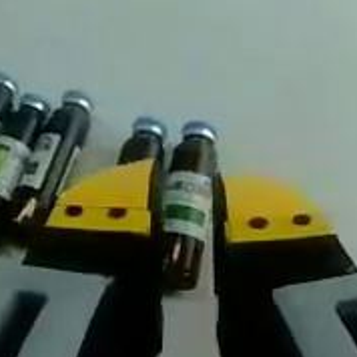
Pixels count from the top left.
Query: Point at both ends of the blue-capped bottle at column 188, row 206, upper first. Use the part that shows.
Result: column 197, row 120 and column 179, row 291
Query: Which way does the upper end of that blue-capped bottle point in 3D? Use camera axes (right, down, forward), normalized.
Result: x=0.11, y=-0.90, z=0.41
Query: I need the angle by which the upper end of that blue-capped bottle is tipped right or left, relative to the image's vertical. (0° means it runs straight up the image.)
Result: Right by 6°.
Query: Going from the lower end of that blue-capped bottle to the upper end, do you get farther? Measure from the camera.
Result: Yes.
